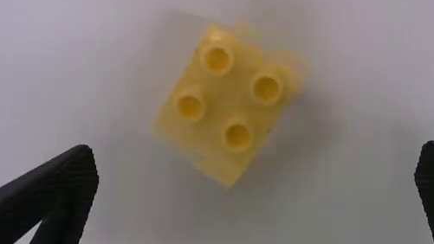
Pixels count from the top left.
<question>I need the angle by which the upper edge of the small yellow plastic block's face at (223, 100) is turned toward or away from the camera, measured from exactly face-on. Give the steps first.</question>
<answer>Normal (right, down, forward): x=-0.19, y=0.32, z=-0.93
Result: 16 deg toward</answer>
